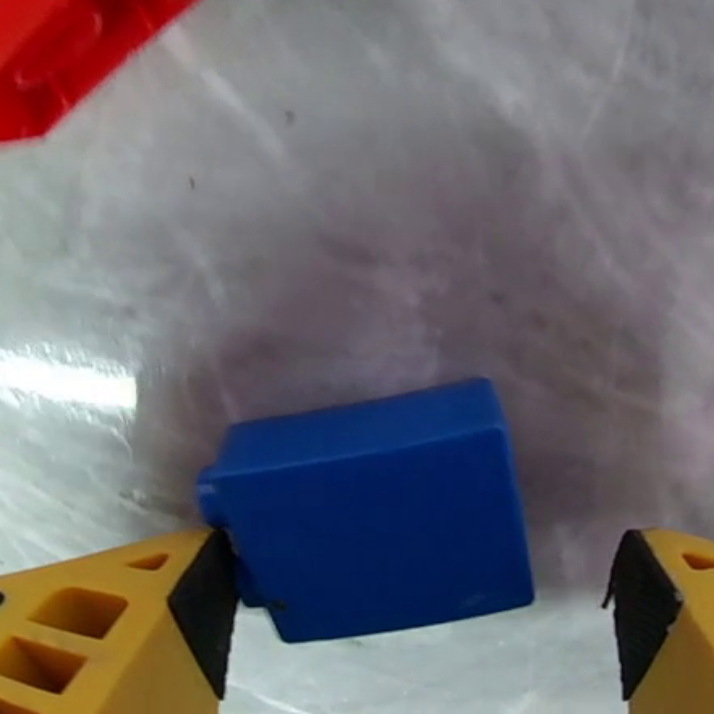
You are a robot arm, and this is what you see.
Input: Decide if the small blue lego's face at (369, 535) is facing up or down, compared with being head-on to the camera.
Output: Down.
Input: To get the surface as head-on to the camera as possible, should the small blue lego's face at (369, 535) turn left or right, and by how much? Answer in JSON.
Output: {"turn": "right", "degrees": 2}
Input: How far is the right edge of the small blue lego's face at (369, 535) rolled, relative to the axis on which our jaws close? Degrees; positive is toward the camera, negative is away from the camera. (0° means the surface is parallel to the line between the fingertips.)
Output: -2
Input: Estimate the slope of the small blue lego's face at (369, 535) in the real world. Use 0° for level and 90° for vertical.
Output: 3°.
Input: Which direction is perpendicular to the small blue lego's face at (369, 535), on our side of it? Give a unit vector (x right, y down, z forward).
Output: (-0.05, 0.32, -0.95)
